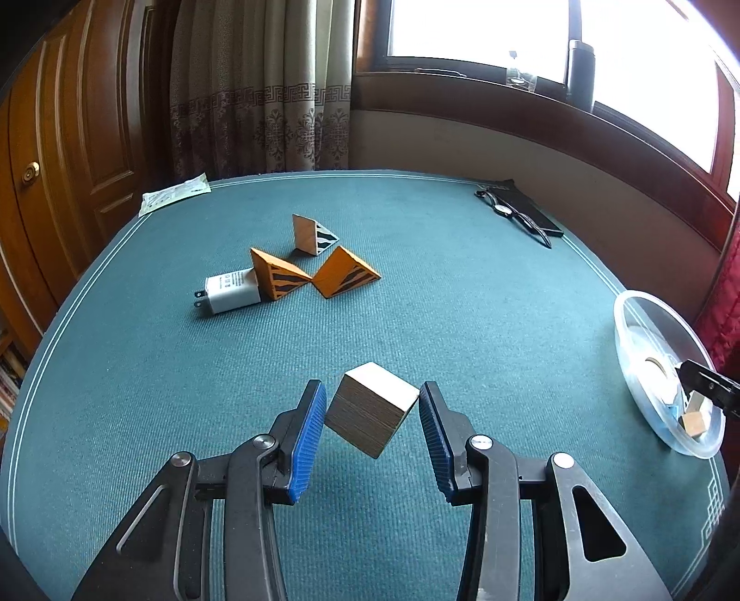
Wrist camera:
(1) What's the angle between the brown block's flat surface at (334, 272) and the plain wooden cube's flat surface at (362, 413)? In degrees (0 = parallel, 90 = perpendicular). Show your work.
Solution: Normal (right, down, forward): x=-0.49, y=-0.27, z=-0.83
Other normal: x=-0.45, y=0.14, z=-0.88
Result: 24 degrees.
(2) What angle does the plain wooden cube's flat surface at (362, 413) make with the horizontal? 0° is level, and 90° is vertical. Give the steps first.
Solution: Normal (right, down, forward): x=-0.45, y=0.14, z=-0.88
Up: x=0.06, y=-0.74, z=-0.67
Result: 63 degrees.
